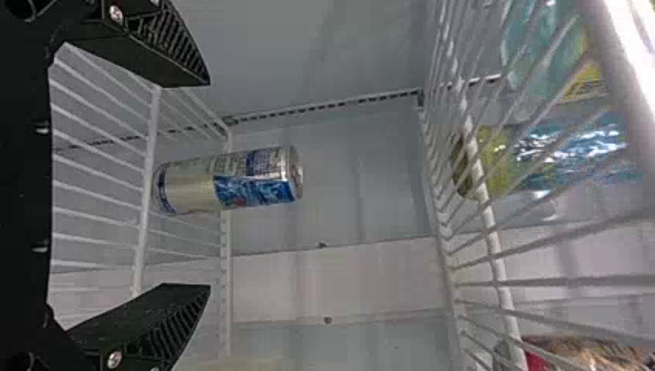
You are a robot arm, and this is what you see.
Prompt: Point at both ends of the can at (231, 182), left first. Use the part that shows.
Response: (152, 190) and (302, 175)

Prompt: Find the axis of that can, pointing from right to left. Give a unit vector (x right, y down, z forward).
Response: [-0.98, 0.09, 0.15]

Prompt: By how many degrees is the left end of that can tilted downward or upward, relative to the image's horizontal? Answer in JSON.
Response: {"direction": "down", "degrees": 6}

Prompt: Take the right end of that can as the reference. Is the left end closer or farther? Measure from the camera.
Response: Farther

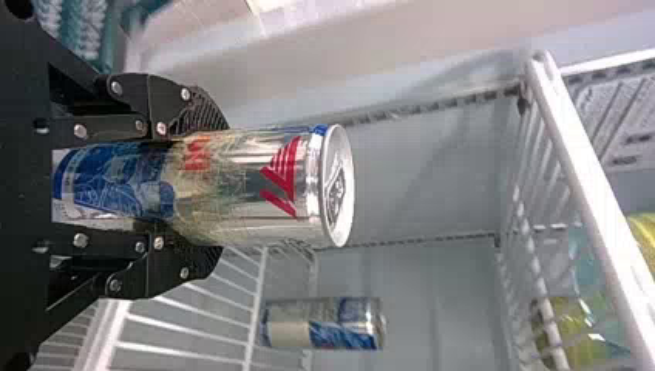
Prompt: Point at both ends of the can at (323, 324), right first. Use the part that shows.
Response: (385, 325) and (260, 323)

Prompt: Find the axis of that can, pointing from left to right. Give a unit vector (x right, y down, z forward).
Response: [0.94, -0.12, -0.32]

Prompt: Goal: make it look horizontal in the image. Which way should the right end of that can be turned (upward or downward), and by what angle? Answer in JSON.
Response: {"turn": "up", "degrees": 1}

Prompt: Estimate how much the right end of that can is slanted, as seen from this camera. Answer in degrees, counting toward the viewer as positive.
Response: 21

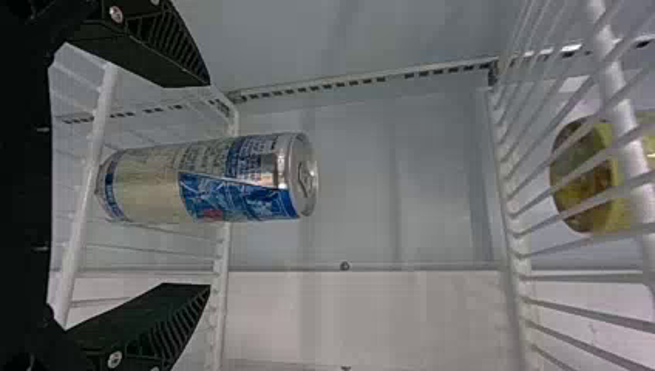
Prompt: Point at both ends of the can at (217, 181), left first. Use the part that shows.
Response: (95, 187) and (317, 176)

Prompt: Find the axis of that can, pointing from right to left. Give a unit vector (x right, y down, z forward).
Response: [-0.97, 0.04, 0.24]

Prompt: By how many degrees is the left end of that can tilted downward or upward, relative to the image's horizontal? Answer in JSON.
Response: {"direction": "down", "degrees": 3}

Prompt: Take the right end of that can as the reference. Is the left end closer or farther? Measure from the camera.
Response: Farther

